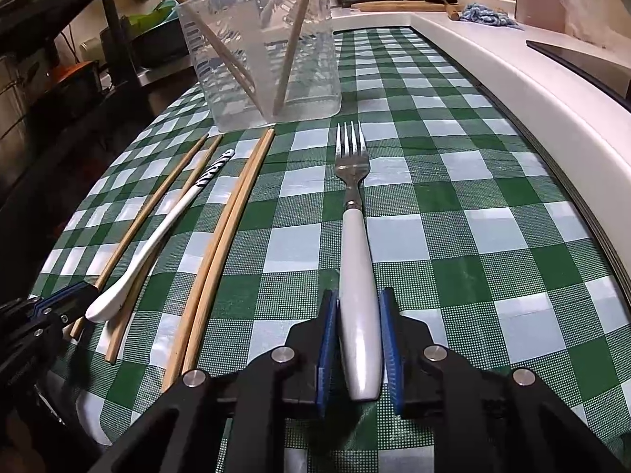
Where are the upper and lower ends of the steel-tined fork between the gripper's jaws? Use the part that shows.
(349, 122) and (363, 400)
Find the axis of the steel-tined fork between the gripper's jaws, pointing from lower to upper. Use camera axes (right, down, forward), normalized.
[0.06, -0.71, 0.70]
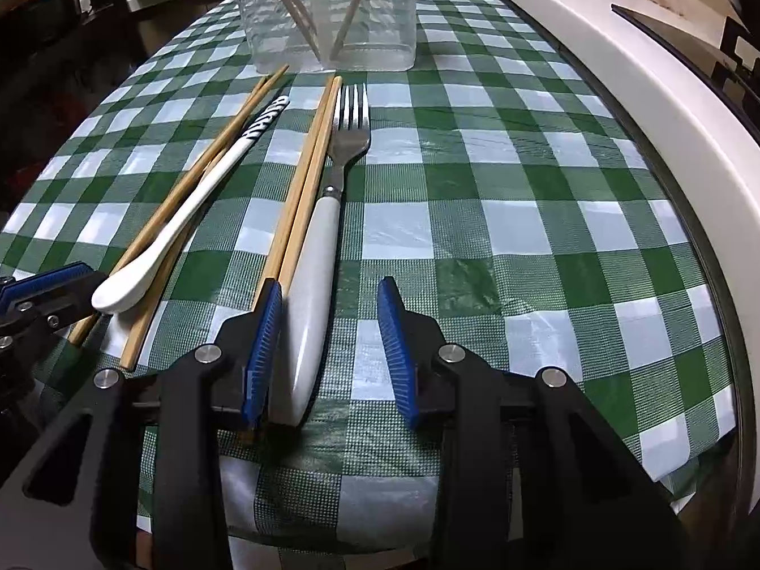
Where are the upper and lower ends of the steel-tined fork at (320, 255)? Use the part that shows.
(358, 85) and (283, 423)
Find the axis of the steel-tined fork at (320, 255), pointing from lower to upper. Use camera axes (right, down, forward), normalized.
[0.07, -0.84, 0.53]
